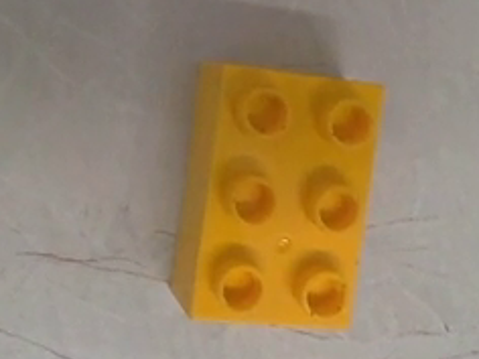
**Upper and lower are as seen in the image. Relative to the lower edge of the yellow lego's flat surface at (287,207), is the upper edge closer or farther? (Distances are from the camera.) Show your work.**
Normal (right, down, forward): [0.26, 0.14, -0.96]
Result: Closer

